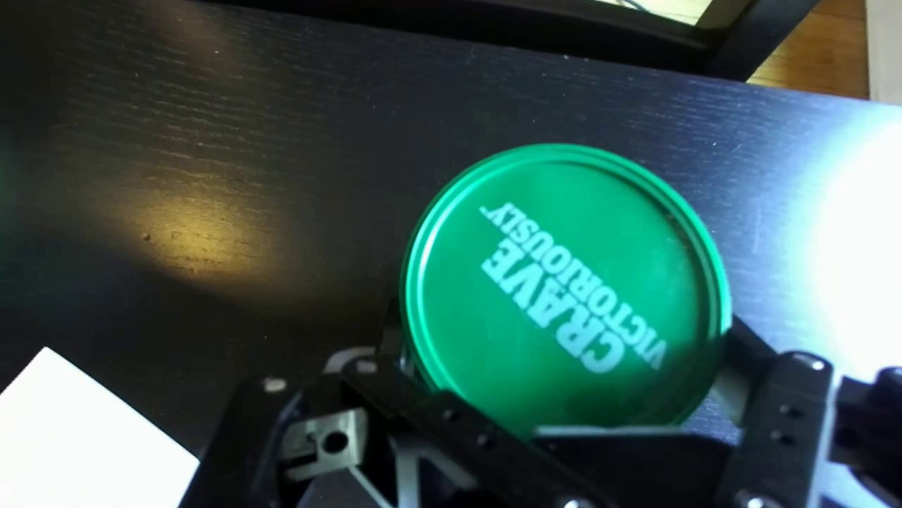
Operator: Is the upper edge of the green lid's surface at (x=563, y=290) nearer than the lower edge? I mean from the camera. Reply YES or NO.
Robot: NO
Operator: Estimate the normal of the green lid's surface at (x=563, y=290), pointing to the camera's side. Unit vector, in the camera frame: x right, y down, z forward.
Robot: x=-0.01, y=-0.27, z=-0.96
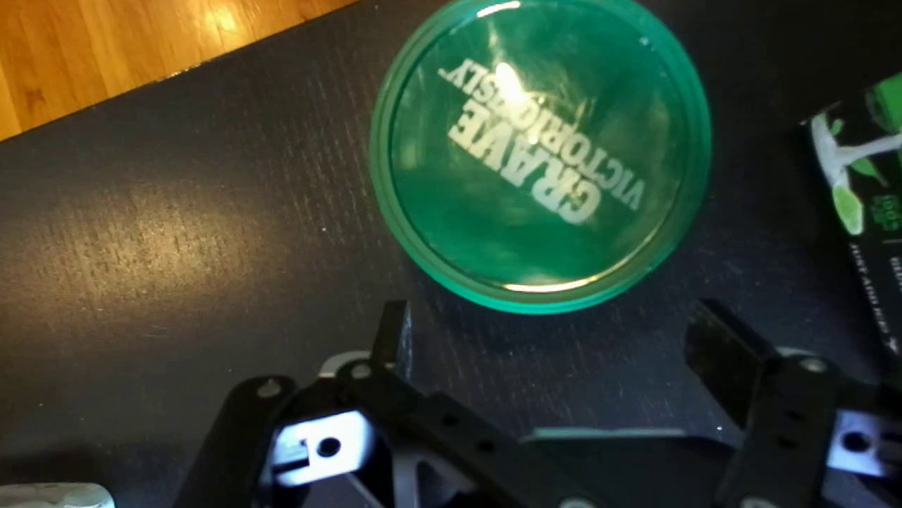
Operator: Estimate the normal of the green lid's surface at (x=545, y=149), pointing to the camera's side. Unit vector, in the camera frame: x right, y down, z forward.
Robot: x=-0.09, y=-0.02, z=-1.00
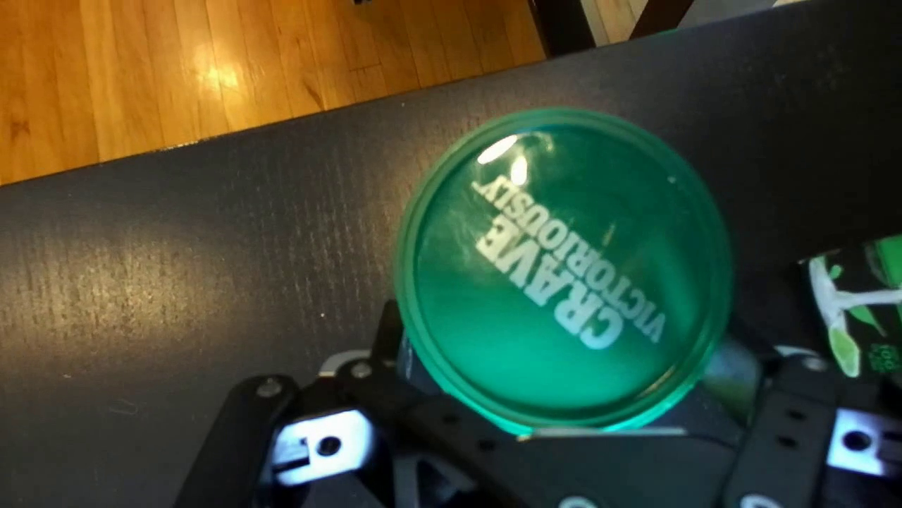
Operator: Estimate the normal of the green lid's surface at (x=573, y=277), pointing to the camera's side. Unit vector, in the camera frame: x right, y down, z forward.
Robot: x=-0.03, y=-0.16, z=-0.99
